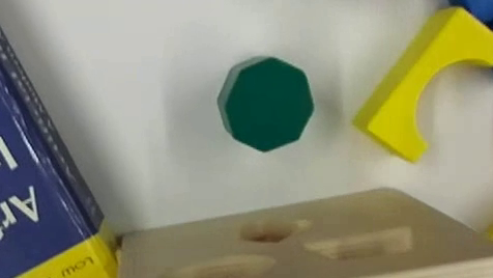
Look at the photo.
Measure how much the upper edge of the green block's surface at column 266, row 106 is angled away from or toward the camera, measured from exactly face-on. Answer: Toward the camera by 2 deg
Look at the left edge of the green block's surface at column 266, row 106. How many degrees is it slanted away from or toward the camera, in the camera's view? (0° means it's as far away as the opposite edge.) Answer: Toward the camera by 5 deg
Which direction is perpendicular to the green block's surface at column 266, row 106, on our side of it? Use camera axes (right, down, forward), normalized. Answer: (0.06, 0.08, -0.99)
